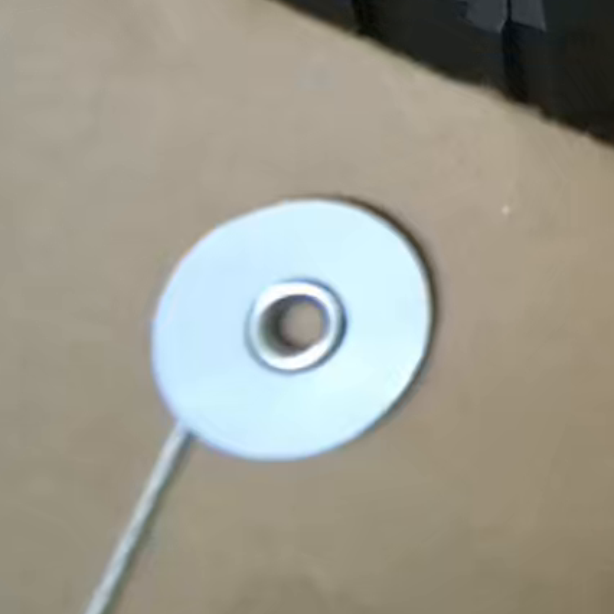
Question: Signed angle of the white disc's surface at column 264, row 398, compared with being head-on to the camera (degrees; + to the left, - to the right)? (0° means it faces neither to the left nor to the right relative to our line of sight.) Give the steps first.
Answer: Normal (right, down, forward): (-0.32, 0.31, -0.89)
Result: 21

